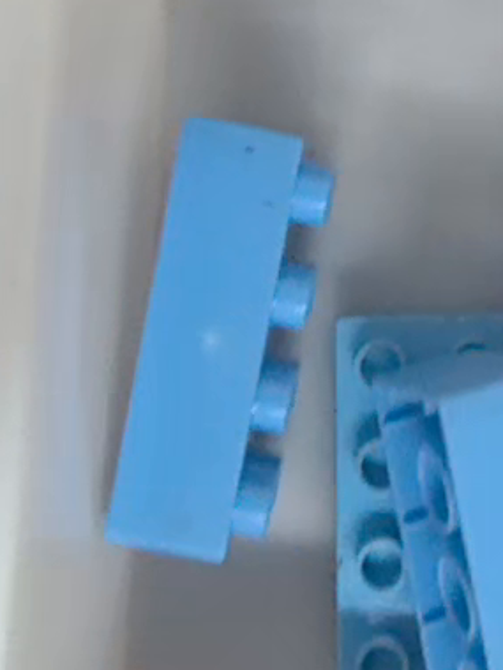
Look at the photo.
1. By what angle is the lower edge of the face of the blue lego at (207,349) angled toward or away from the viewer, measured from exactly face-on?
away from the viewer by 6 degrees
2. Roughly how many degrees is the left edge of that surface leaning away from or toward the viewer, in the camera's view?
away from the viewer by 8 degrees
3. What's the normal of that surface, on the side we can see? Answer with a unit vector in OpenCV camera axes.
(-0.10, 0.09, -0.99)
